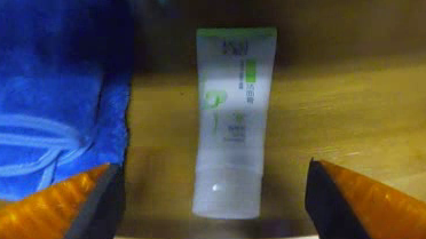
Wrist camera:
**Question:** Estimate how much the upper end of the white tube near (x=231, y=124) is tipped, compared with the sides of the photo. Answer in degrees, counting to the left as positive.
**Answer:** -3

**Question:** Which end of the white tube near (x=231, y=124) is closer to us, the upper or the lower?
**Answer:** lower

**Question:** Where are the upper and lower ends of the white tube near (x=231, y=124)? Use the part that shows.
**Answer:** (x=236, y=27) and (x=225, y=220)

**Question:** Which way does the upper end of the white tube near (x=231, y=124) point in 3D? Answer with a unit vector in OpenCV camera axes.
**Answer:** x=0.07, y=-0.94, z=0.35

